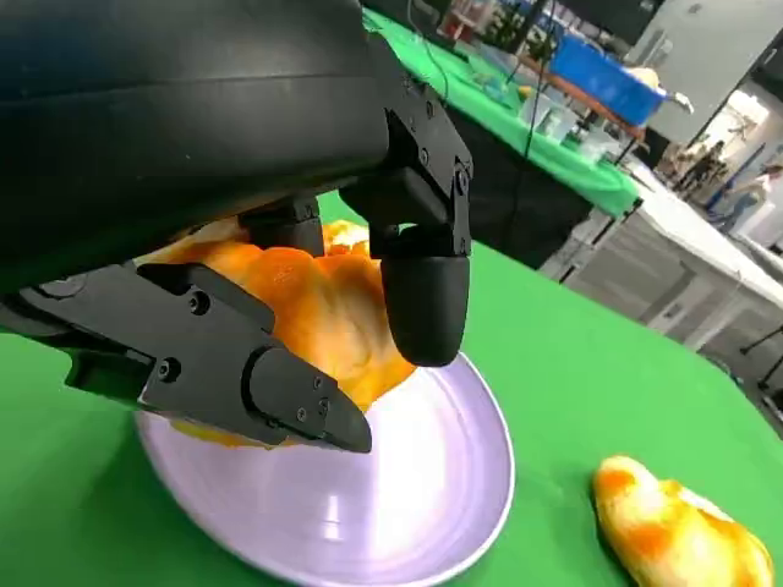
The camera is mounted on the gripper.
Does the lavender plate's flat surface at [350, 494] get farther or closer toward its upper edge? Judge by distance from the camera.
Farther.

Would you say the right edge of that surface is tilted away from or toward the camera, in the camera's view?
Away from the camera.

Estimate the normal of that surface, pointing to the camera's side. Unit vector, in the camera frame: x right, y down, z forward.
[0.44, -0.75, -0.49]

